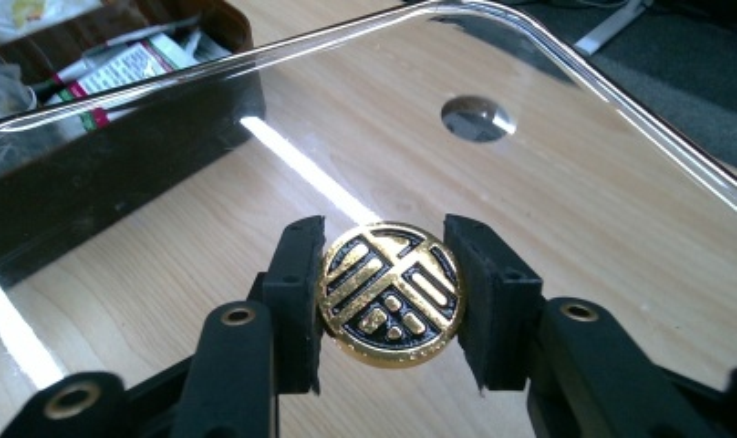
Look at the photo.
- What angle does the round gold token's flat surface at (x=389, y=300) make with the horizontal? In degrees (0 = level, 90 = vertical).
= 3 deg
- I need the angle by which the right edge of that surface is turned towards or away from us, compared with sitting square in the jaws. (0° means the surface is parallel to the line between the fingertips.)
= 2 deg towards us
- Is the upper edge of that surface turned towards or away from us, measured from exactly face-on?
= away from us
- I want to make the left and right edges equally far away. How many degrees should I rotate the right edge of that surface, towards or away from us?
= turn it 4 deg towards us
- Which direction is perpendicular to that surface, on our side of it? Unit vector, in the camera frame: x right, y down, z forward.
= [0.01, -0.54, -0.84]
